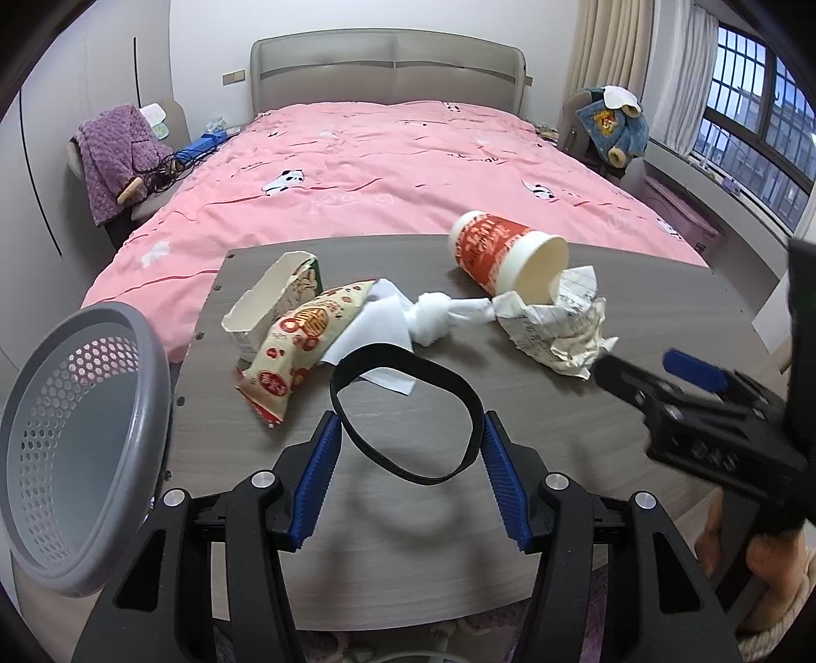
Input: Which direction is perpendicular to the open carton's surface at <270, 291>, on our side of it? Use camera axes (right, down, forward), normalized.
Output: [0.07, -0.65, -0.76]
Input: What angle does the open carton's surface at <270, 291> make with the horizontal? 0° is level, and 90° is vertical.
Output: 1 degree
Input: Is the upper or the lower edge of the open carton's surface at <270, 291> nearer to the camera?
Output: the lower edge
